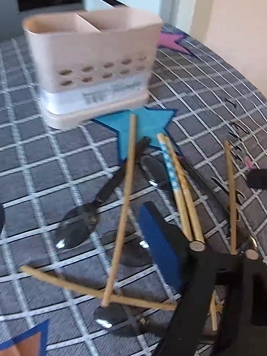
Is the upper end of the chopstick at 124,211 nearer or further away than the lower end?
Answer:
further away
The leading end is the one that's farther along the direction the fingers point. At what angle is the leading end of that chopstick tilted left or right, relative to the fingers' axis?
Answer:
right by 18°
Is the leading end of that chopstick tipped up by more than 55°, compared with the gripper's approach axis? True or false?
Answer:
false
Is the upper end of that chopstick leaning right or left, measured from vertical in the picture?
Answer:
right
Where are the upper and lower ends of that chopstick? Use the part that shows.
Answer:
134,114 and 105,306
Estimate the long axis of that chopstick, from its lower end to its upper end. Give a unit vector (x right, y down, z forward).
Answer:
(0.08, -0.85, 0.52)
